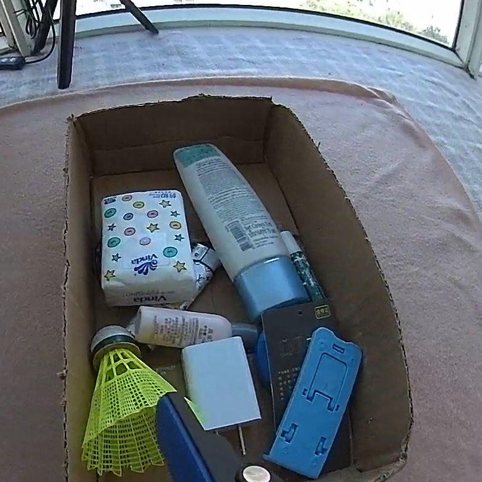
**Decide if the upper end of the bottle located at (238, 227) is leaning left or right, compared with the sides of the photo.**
Left

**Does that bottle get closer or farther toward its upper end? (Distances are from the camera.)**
Farther

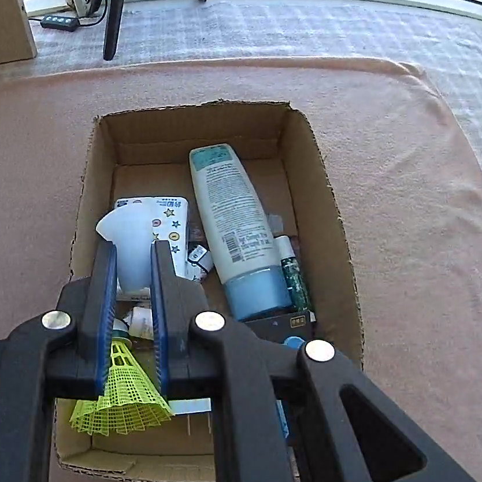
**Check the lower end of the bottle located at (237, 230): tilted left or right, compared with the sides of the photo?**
Right

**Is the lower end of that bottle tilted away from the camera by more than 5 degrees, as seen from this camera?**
No

